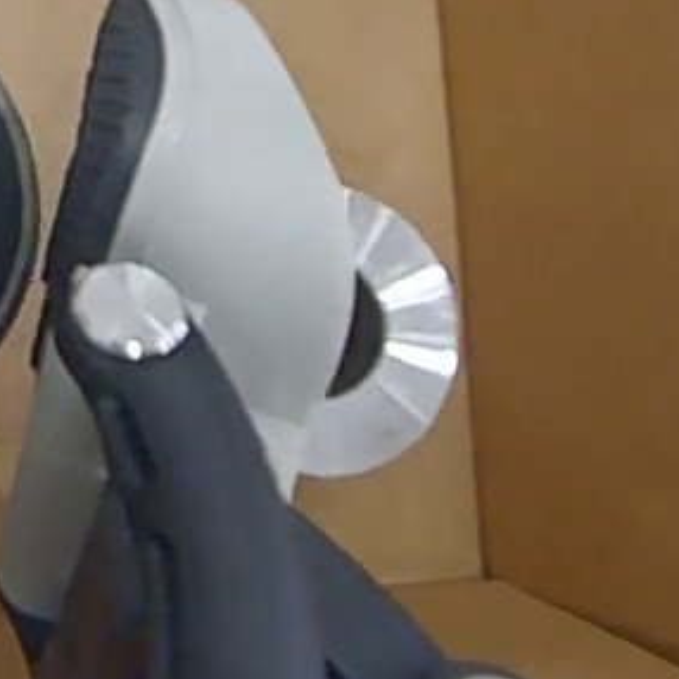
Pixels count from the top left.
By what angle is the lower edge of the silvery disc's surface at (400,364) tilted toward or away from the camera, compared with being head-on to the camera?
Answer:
5° away
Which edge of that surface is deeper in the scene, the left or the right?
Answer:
right
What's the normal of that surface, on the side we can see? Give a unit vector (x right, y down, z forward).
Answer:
[0.46, 0.07, -0.89]
